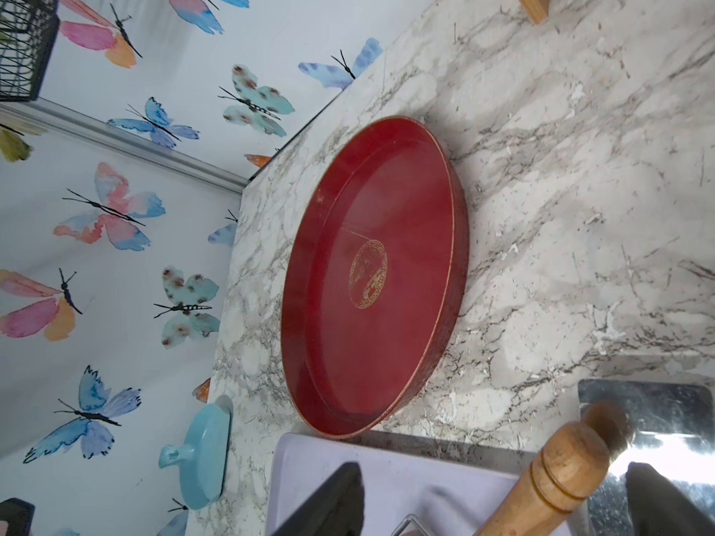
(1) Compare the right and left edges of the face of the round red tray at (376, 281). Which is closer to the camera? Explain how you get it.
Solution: Normal (right, down, forward): (-0.85, -0.22, -0.48)
Result: right
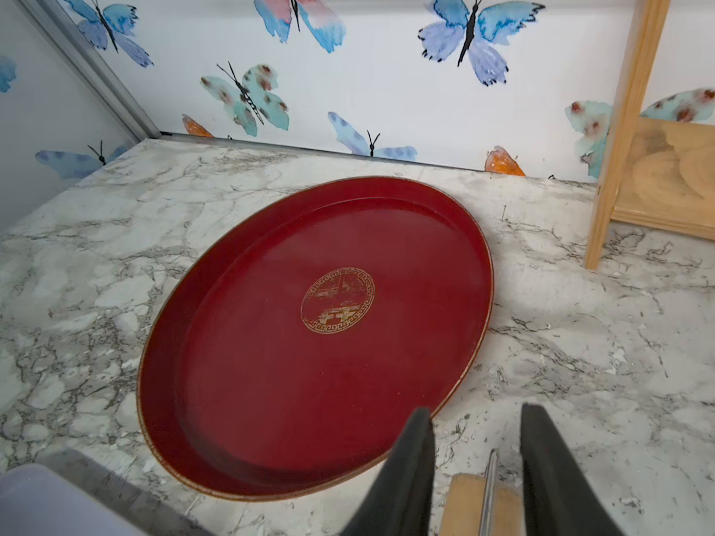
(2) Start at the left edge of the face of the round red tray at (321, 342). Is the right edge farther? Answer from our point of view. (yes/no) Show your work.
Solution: Normal (right, down, forward): (-0.31, -0.63, -0.71)
Result: no
